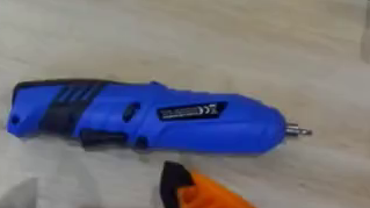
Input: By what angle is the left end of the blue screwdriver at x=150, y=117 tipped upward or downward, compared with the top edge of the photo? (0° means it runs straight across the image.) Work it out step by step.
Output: Ends: left x=8, y=104; right x=311, y=133
Result: 5° upward
